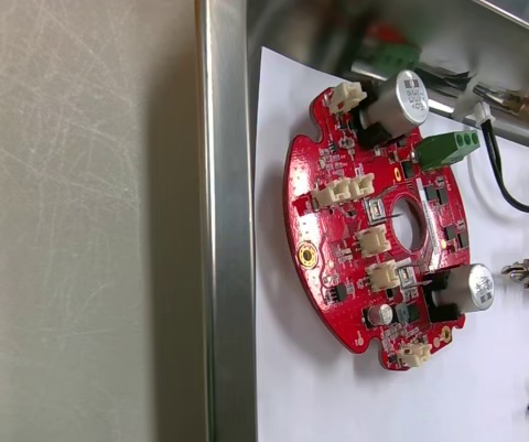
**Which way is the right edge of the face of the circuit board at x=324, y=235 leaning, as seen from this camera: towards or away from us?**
away

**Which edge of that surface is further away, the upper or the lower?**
upper

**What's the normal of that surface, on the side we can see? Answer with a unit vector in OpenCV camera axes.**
(0.49, -0.25, -0.83)

